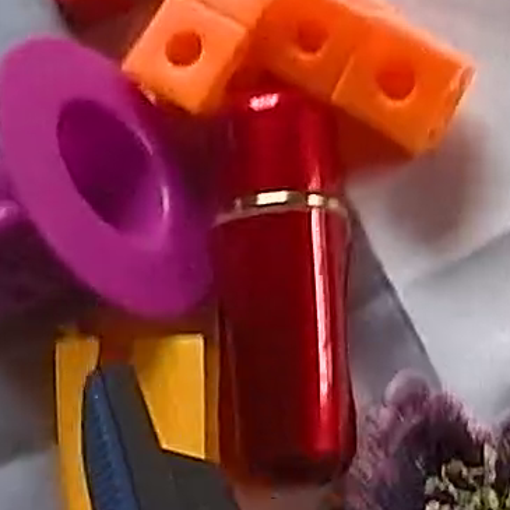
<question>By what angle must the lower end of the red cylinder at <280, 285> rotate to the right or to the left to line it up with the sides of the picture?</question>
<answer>Turn it left by 4°.</answer>
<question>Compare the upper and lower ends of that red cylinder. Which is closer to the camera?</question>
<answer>Lower.</answer>
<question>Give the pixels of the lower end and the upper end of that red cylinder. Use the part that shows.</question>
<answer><287, 485> and <262, 85></answer>
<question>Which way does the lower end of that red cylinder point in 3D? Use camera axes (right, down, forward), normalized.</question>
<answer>(0.07, 0.97, -0.24)</answer>
